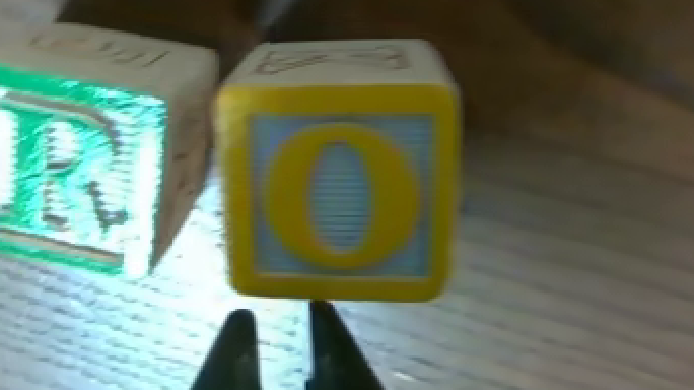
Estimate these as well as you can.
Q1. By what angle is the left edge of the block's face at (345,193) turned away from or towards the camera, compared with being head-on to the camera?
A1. 0 deg

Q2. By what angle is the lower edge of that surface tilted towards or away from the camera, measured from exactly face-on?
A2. 19 deg away from the camera

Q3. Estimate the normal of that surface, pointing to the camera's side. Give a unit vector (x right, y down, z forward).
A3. x=0.00, y=0.33, z=-0.95

